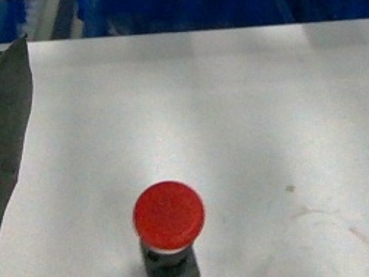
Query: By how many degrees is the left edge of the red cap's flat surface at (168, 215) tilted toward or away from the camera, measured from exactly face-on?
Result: 0 degrees
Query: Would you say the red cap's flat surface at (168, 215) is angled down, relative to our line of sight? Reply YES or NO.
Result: NO
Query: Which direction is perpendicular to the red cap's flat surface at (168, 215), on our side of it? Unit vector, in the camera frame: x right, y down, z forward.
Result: (0.02, -0.53, -0.85)
